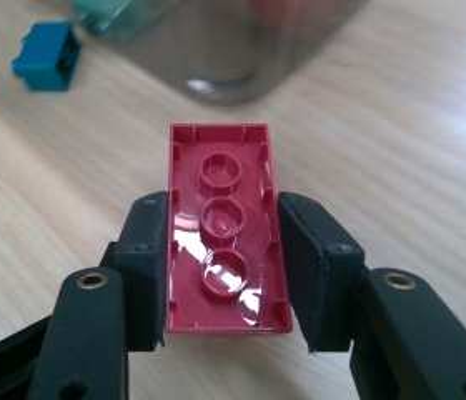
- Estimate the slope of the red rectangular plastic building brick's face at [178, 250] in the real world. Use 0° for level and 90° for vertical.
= 6°
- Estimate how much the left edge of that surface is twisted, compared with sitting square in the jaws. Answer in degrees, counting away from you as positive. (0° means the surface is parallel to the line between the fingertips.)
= 0
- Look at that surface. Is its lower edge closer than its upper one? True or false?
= True
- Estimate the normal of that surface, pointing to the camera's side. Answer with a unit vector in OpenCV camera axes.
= x=0.11, y=-0.49, z=-0.86
